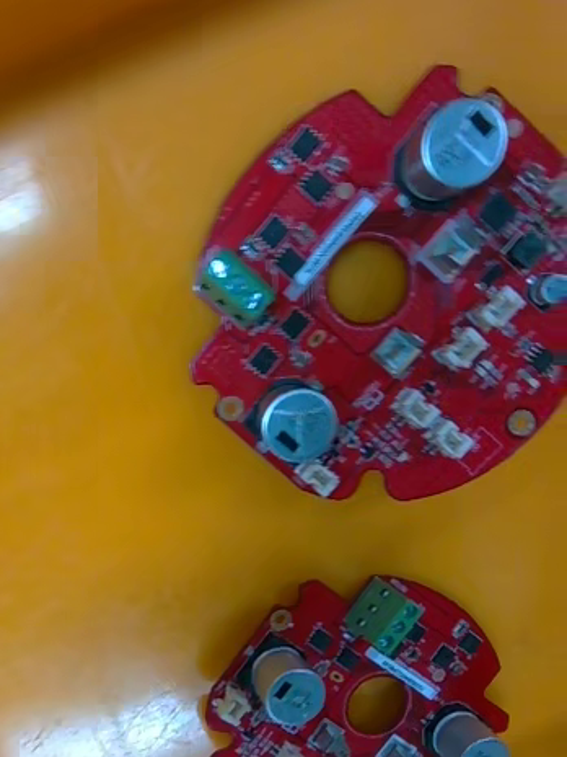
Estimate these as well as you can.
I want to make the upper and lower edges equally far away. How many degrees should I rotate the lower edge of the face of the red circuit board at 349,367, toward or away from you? turn it 3° toward me
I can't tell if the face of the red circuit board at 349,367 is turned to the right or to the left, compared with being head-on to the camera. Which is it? to the right
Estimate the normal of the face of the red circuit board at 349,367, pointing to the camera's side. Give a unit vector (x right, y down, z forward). [0.12, 0.07, -0.99]
